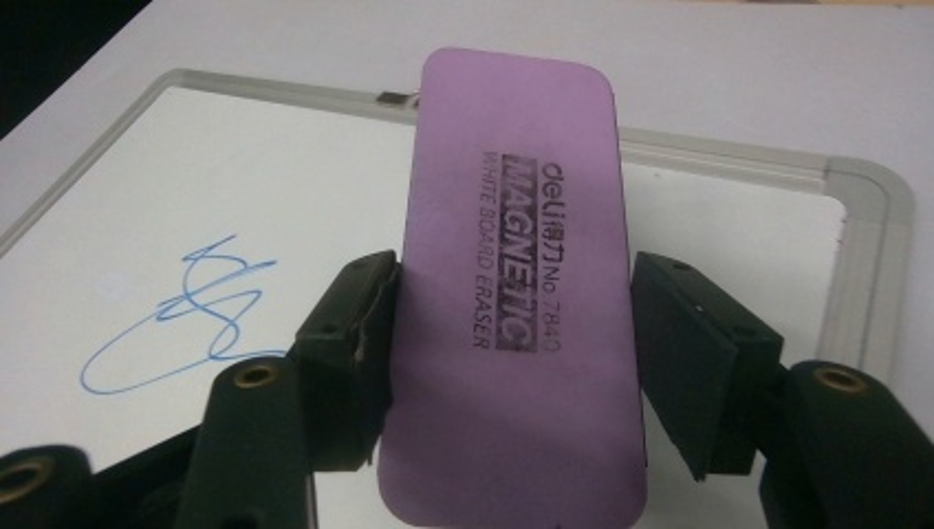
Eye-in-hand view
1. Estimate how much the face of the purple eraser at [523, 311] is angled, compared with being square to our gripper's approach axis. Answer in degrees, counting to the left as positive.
-2
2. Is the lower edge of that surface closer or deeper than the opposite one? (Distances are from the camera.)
closer
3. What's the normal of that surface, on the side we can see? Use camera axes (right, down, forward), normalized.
[0.04, -0.32, -0.95]
